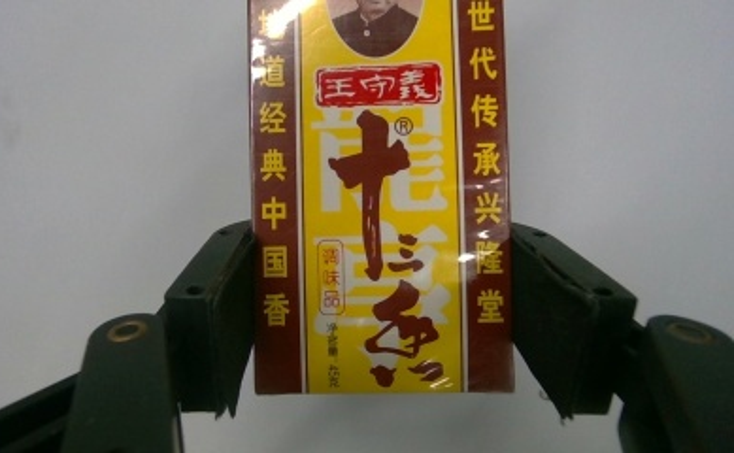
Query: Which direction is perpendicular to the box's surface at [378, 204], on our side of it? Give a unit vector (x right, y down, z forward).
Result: (0.03, -0.02, -1.00)
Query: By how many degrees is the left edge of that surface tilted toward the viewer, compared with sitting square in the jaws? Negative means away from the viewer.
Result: -3
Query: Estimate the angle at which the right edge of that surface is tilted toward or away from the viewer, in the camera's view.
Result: away by 3 degrees
